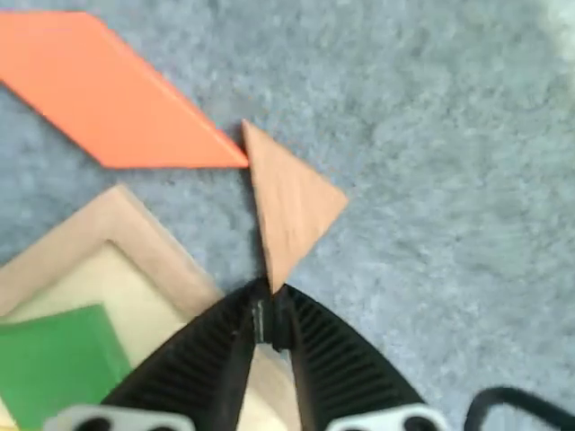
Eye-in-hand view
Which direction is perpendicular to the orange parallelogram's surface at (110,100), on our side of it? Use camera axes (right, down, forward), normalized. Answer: (0.13, 0.25, -0.96)
